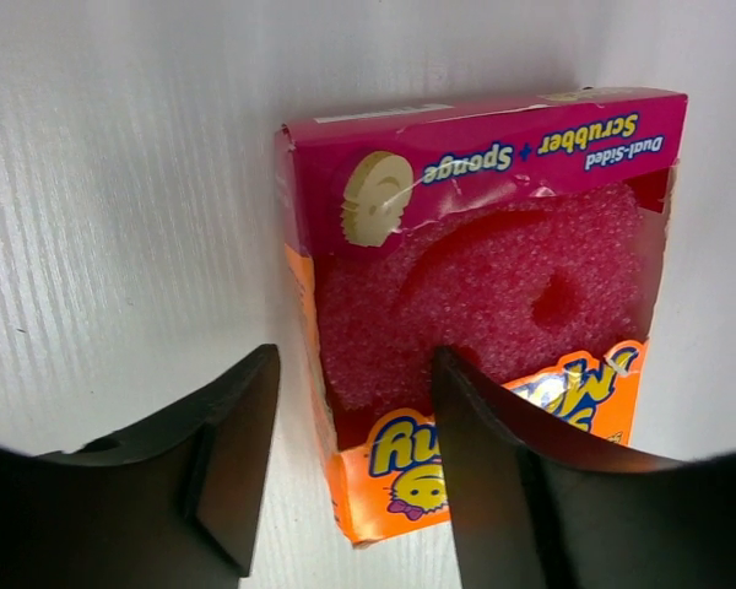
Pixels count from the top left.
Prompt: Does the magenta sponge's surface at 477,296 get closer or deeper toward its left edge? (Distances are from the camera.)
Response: closer

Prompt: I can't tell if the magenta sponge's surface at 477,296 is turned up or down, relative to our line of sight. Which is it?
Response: down

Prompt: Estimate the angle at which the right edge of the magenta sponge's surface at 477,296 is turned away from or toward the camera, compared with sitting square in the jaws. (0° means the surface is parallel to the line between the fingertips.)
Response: 14° away

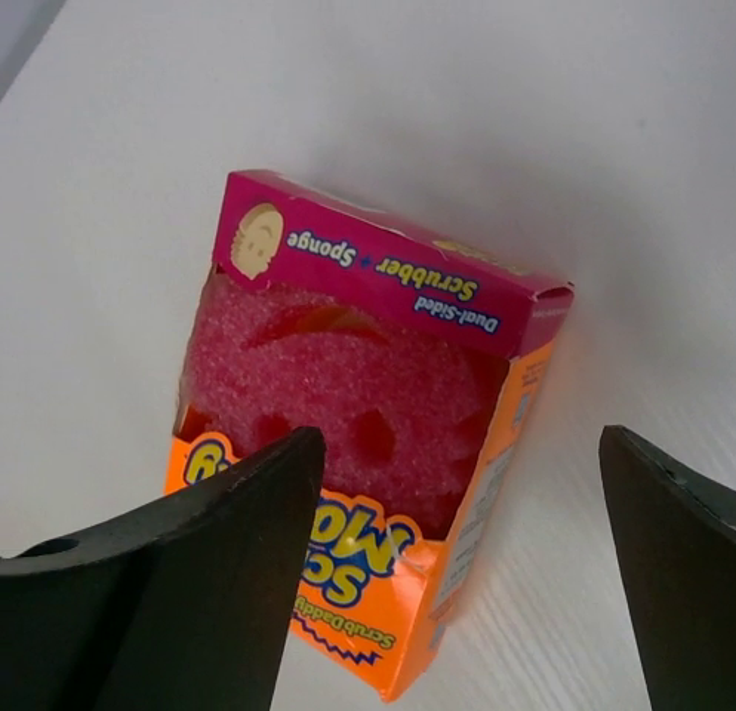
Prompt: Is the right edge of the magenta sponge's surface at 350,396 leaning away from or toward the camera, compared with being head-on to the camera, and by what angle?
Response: 35° toward

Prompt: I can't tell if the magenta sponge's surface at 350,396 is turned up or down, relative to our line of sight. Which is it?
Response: down

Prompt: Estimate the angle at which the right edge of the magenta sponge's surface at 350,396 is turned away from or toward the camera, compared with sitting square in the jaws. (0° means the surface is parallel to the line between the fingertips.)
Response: 23° toward

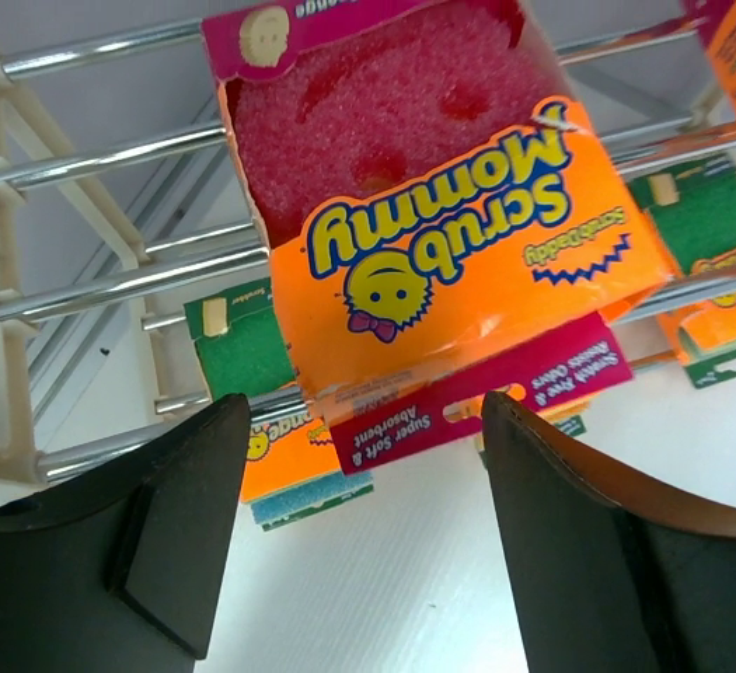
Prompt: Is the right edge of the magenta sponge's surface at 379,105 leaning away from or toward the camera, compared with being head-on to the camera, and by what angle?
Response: 6° toward

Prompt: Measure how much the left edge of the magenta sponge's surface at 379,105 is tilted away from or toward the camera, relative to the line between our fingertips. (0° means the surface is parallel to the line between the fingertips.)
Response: 5° away

